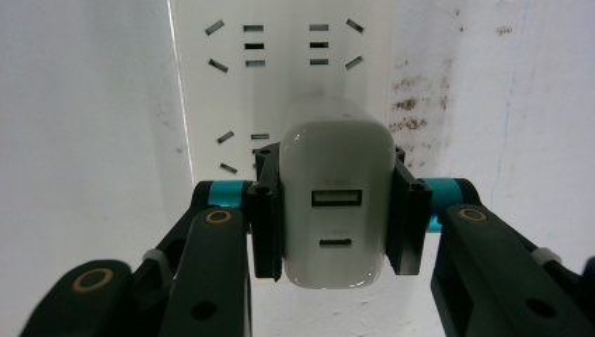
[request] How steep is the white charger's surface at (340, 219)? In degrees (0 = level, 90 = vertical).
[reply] 3 deg
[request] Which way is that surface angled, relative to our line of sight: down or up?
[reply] down
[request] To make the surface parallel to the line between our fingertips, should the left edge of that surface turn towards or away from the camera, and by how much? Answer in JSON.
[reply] {"turn": "away", "degrees": 3}
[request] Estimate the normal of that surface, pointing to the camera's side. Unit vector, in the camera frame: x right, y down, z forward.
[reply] [0.05, 0.30, -0.95]
